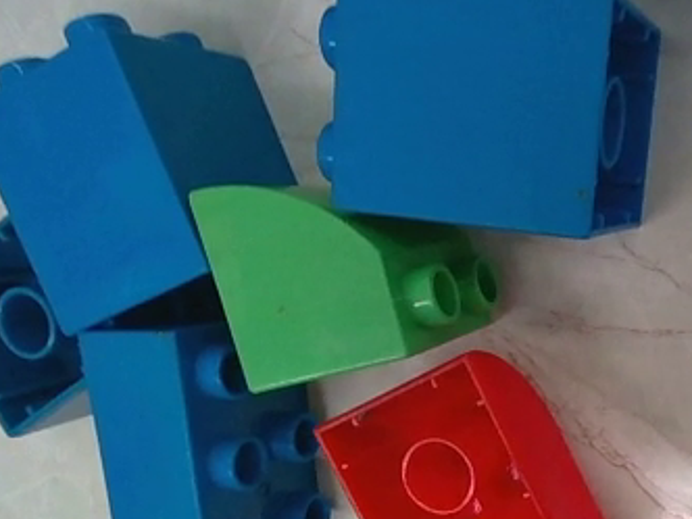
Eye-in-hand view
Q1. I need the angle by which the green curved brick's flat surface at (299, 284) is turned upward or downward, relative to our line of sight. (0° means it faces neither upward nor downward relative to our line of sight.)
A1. 7° down

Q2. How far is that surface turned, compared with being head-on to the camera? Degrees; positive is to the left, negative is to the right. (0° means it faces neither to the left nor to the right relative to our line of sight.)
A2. 35

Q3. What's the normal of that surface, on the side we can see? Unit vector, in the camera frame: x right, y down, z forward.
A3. [-0.53, 0.07, -0.85]

